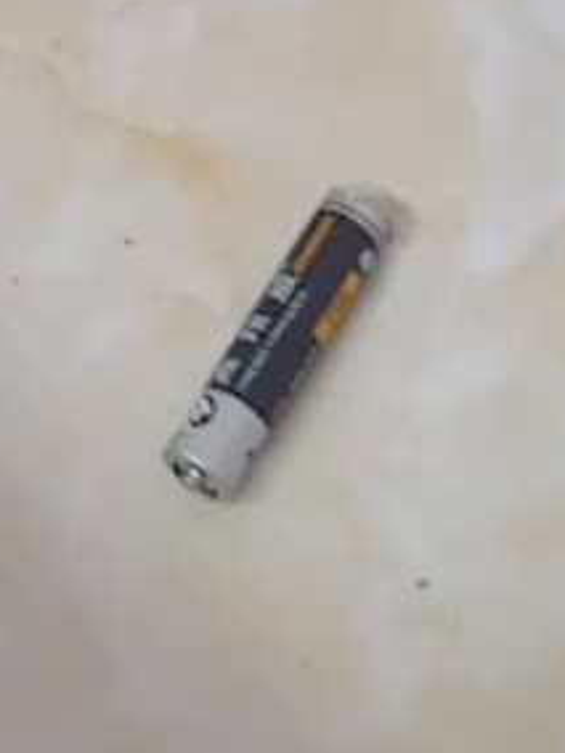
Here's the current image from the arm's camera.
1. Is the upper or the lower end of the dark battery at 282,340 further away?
the upper end
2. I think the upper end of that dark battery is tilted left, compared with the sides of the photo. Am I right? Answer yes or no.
no
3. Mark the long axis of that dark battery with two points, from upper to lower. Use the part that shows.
374,188 and 191,490
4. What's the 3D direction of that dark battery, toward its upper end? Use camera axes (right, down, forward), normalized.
(0.50, -0.78, 0.38)
